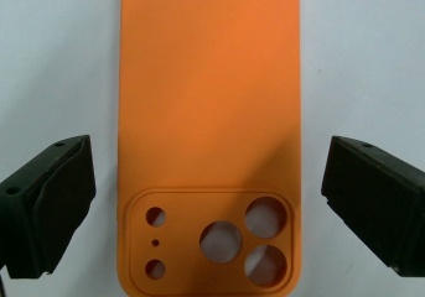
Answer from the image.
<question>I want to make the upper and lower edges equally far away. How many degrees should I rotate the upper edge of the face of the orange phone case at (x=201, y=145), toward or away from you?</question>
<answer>Turn it 3 degrees toward me.</answer>
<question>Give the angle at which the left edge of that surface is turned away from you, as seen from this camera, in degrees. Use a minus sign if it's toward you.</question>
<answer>-6</answer>
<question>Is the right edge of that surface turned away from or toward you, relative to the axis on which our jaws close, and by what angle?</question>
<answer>4 degrees away from me.</answer>
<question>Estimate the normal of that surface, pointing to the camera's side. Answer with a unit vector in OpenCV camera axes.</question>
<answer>[0.14, -0.05, -0.99]</answer>
